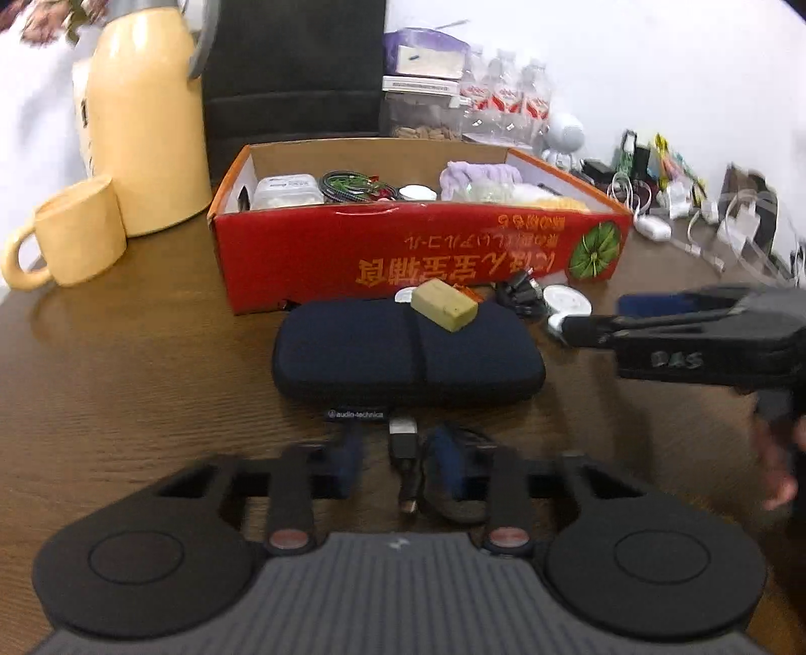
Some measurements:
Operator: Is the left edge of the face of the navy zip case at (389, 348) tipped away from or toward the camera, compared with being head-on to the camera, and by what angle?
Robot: toward the camera by 5°
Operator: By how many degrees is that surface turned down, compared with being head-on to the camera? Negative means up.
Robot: -45
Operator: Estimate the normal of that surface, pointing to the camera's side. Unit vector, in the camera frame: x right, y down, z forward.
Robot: [0.08, -0.75, -0.66]
